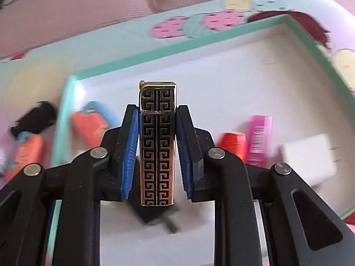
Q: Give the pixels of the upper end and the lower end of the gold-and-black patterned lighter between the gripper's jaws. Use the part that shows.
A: x=159, y=81 and x=154, y=206
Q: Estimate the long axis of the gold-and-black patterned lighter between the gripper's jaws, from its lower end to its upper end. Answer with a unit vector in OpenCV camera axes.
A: (0.03, -0.98, -0.21)
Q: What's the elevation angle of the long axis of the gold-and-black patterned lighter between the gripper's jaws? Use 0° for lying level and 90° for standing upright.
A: 39 degrees.
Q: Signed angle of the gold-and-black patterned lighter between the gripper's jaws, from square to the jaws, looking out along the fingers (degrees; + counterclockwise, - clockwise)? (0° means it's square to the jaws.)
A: -2
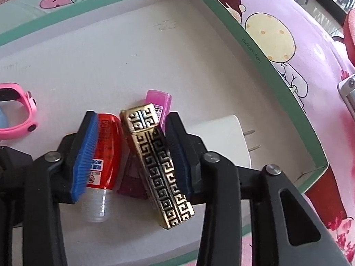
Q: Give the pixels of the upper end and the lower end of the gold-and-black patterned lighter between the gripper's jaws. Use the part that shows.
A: x=134, y=106 and x=179, y=225
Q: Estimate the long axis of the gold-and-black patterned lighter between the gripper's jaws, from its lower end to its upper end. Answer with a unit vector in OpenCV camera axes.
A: (-0.37, -0.93, -0.03)
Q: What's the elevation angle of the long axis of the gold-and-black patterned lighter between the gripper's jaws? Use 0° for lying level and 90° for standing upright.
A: 17 degrees.
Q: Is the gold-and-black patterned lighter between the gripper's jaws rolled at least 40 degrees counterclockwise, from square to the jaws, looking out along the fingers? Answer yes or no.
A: No.
